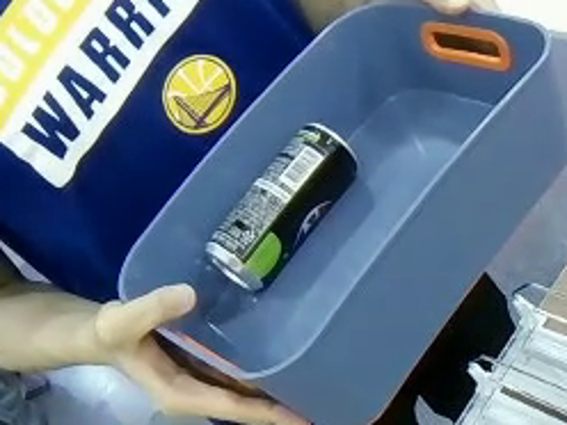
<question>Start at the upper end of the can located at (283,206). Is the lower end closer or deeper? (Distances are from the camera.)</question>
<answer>Closer</answer>
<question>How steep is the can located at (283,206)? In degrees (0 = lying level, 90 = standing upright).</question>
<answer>1 deg</answer>
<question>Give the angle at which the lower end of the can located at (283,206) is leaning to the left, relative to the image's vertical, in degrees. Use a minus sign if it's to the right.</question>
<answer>39</answer>
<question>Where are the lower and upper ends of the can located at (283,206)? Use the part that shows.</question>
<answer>(228,277) and (340,137)</answer>
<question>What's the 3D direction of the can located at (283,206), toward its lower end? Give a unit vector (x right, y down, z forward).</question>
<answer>(-0.61, 0.77, -0.20)</answer>
